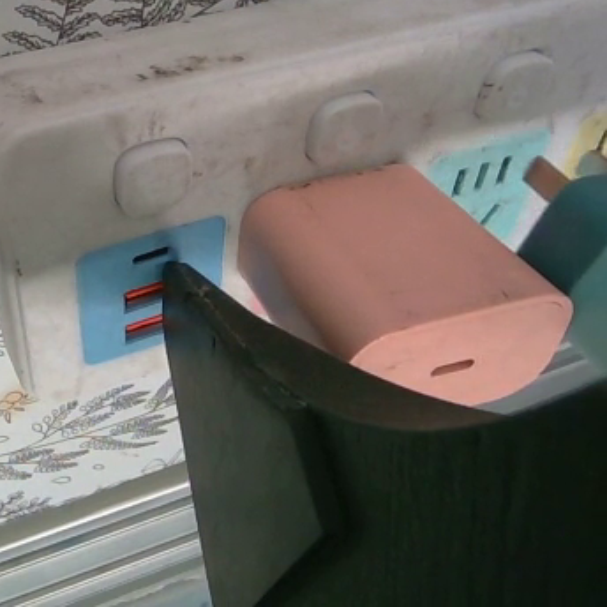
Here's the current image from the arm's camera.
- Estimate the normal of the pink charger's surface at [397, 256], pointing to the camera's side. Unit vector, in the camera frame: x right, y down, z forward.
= (0.13, -0.70, -0.71)
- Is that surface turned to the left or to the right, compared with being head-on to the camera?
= Right
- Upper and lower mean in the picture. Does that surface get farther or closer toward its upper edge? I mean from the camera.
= Farther
